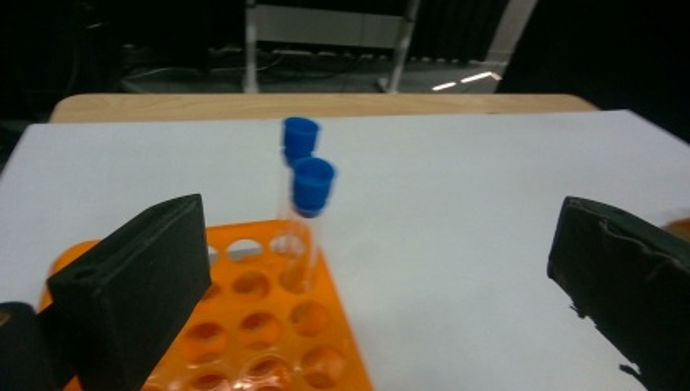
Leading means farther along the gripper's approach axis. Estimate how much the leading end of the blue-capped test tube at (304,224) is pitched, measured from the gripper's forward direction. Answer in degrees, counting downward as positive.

60

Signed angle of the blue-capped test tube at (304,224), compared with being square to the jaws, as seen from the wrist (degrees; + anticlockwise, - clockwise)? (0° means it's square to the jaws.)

-12

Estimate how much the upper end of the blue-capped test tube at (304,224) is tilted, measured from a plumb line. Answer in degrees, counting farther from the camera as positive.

-6

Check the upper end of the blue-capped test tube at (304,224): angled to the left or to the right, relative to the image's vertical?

right

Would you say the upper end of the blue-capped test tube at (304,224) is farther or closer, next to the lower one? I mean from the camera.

closer

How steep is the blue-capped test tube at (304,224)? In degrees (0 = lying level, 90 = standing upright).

84 degrees

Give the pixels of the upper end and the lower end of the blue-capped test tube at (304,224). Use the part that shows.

(315,158) and (294,292)

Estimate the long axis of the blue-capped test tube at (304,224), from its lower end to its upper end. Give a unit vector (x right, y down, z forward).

[0.18, -0.67, -0.72]

